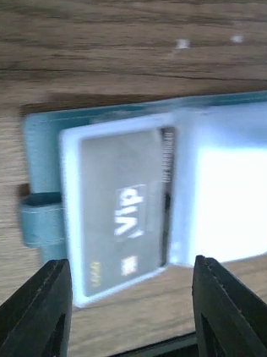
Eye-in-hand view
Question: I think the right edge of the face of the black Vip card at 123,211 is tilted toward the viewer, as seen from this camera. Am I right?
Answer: no

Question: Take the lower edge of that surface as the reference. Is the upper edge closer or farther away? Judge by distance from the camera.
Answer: closer

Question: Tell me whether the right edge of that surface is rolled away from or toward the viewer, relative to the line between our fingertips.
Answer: away from the viewer

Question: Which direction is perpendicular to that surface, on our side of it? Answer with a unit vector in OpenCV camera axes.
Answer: (0.51, 0.36, -0.78)

